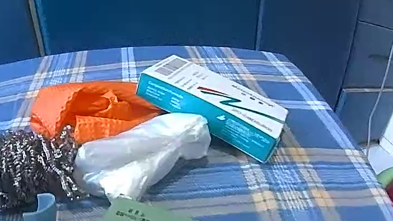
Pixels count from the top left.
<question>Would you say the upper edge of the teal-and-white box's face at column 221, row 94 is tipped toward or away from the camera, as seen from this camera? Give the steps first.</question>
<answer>Normal (right, down, forward): (0.30, -0.82, -0.49)
Result: Away from the camera</answer>
